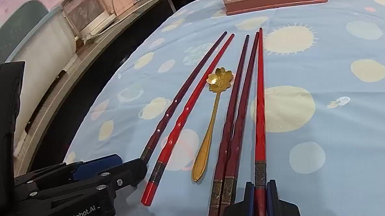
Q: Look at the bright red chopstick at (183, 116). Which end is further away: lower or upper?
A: upper
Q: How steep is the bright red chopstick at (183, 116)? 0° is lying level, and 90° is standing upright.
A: 0°
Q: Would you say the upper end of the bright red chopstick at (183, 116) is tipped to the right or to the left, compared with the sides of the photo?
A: right
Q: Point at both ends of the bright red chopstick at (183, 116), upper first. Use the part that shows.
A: (233, 33) and (145, 205)
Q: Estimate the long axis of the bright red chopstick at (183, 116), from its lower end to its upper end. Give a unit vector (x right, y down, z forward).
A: [0.40, -0.76, 0.51]
